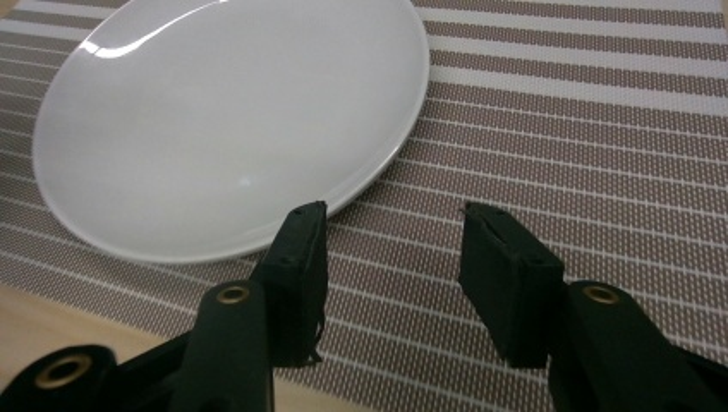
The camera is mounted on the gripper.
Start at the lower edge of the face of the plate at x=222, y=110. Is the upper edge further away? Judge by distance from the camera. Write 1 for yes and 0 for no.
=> 1
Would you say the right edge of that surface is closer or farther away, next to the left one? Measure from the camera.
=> Closer
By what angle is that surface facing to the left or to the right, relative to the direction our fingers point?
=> Left by 11 degrees
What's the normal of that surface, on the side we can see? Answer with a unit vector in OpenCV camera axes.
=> [-0.13, -0.45, -0.89]
